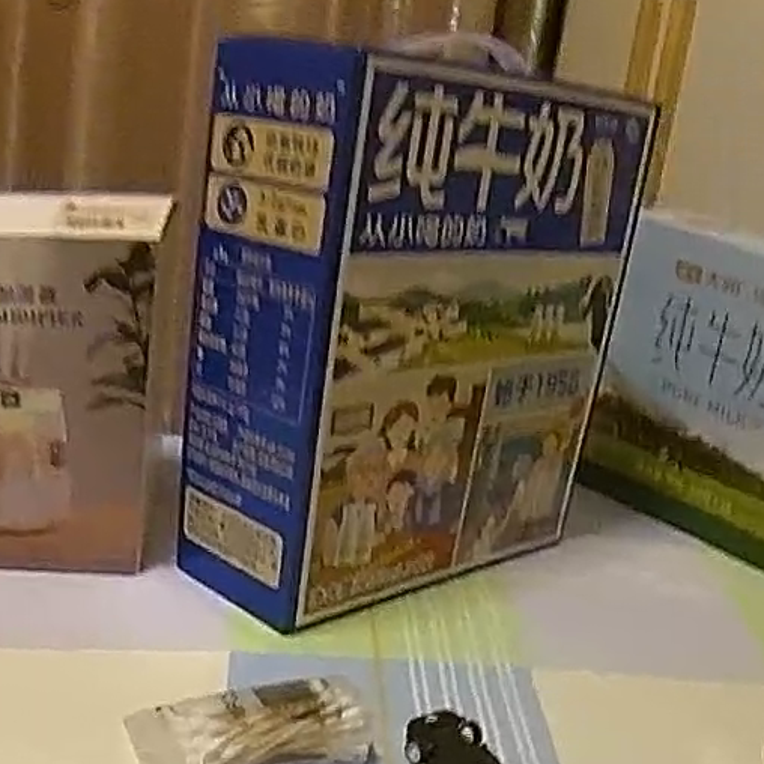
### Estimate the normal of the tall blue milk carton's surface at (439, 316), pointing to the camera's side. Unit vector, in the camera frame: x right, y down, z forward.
[0.70, 0.29, -0.66]

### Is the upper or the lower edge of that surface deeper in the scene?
Lower

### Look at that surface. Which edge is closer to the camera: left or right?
Left

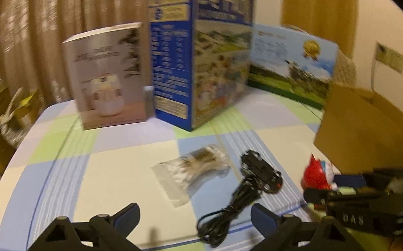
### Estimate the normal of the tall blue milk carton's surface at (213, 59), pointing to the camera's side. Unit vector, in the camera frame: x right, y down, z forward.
[0.80, 0.33, -0.50]

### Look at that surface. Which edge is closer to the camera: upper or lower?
Upper

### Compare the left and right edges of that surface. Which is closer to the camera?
Left

